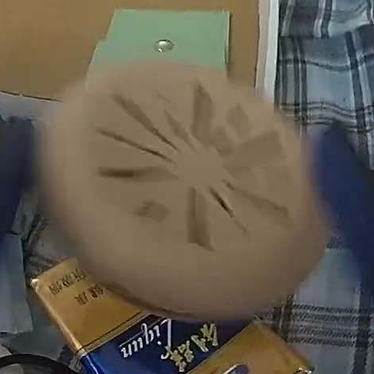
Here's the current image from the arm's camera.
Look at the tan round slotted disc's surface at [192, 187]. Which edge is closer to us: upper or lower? lower
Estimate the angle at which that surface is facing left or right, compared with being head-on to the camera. 14 degrees right
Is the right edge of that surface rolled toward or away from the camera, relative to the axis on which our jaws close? away
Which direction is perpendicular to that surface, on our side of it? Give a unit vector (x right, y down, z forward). x=0.22, y=-0.42, z=-0.88
